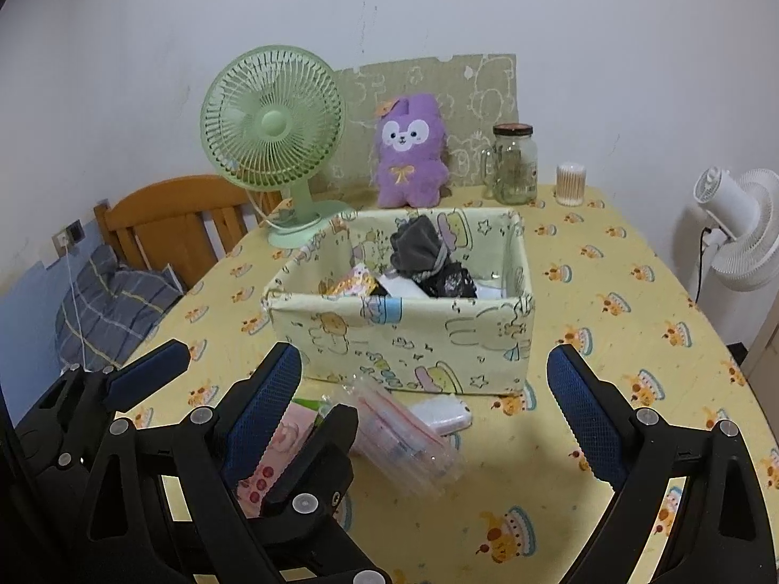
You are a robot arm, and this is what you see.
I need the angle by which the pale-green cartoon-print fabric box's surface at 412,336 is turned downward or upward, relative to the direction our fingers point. downward by 16°
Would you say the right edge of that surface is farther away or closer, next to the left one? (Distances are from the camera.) closer
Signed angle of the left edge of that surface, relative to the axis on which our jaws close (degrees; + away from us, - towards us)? 9
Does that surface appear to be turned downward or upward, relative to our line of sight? downward
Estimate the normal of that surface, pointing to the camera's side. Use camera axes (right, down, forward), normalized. (-0.23, 0.60, -0.77)
